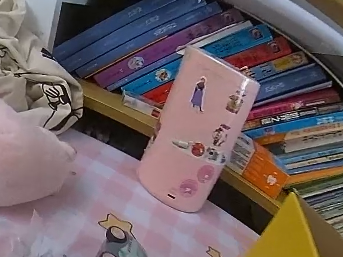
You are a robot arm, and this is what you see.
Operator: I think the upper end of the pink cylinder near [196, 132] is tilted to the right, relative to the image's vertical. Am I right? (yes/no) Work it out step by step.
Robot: Ends: upper [225, 62]; lower [163, 202]
Result: Yes.
